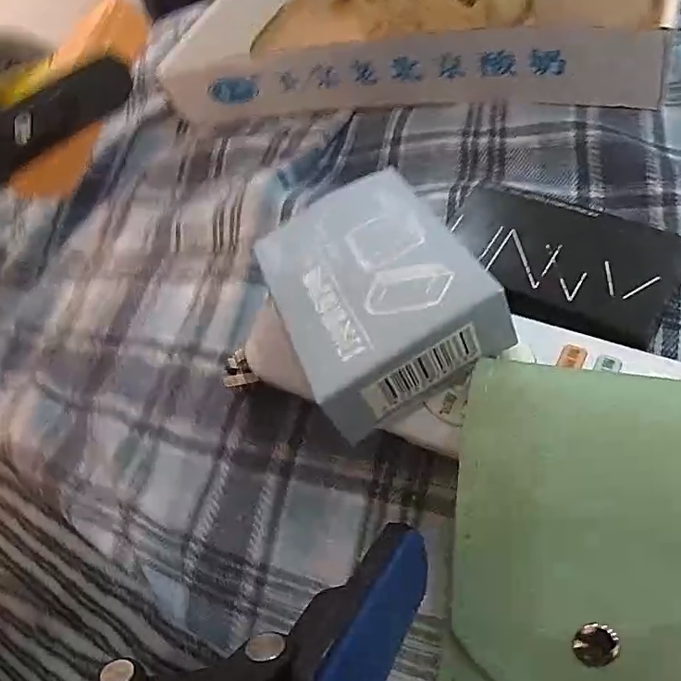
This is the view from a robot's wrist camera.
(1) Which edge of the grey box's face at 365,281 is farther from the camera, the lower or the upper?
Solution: Upper.
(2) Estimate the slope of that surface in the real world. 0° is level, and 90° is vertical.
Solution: 6°.
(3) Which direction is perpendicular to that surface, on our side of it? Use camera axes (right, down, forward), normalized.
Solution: [-0.42, -0.58, -0.70]
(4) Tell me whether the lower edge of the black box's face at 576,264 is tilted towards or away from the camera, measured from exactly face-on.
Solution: Towards.
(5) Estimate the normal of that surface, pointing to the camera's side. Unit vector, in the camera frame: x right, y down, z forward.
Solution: [-0.39, -0.49, -0.78]
